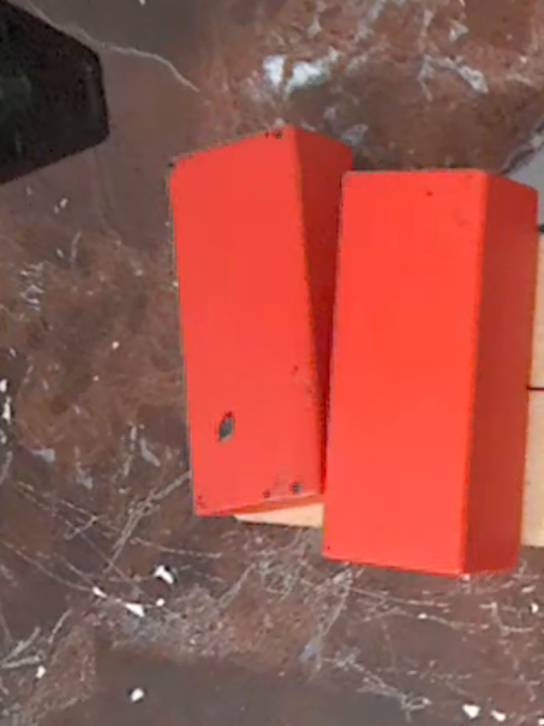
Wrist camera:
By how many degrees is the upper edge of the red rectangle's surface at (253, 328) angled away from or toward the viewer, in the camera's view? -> 8° away from the viewer
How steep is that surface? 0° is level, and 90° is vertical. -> 1°
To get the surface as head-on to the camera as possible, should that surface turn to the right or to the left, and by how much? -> Turn it 48° to the right
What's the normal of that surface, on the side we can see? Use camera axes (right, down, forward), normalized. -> (-0.73, -0.07, -0.68)
